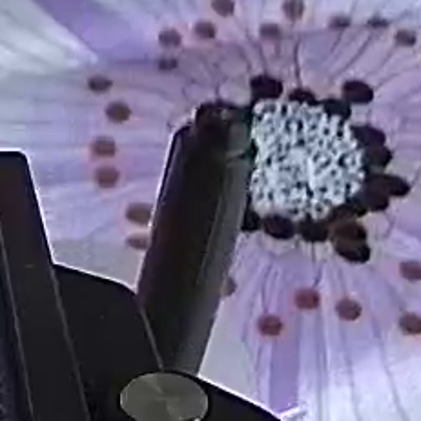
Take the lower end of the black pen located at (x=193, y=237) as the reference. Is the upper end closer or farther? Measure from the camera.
closer
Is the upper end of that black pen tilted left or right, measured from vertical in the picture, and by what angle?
right by 9°
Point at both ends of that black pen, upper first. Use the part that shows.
(x=214, y=101) and (x=168, y=372)
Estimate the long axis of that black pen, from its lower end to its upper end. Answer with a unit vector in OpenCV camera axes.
(0.13, -0.89, -0.44)
